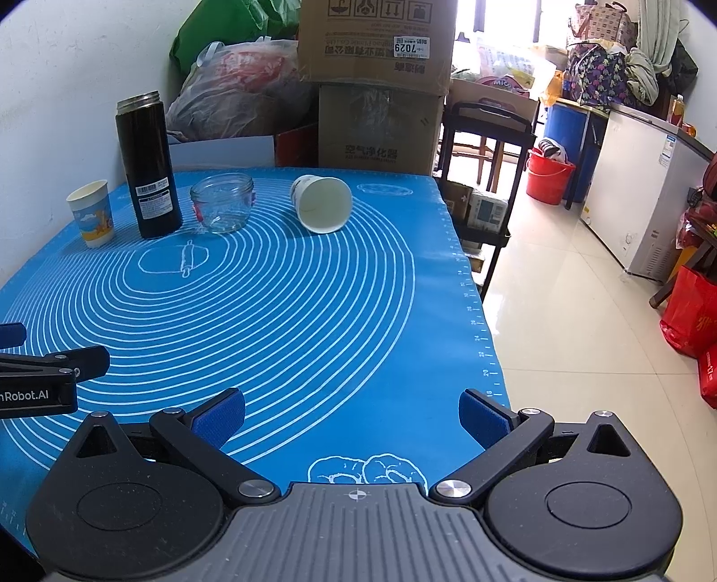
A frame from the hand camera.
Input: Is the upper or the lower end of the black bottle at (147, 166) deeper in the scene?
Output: Lower.
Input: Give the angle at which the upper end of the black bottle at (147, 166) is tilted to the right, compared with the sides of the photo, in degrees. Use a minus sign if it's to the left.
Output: -9
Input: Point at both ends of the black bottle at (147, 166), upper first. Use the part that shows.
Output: (139, 95) and (162, 236)
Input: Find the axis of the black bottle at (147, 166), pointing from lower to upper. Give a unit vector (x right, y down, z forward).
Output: (0.03, -0.83, -0.56)
